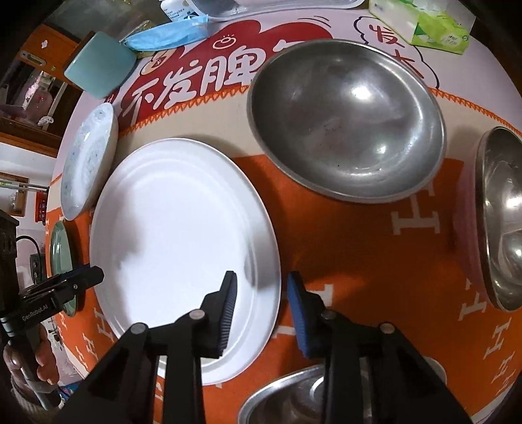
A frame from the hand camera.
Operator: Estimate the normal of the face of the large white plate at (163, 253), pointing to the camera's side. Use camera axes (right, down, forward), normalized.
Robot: [-0.25, -0.09, -0.96]
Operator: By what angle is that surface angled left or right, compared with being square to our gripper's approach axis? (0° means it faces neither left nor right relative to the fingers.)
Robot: left by 15°
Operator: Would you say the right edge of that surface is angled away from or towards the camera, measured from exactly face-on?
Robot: towards the camera
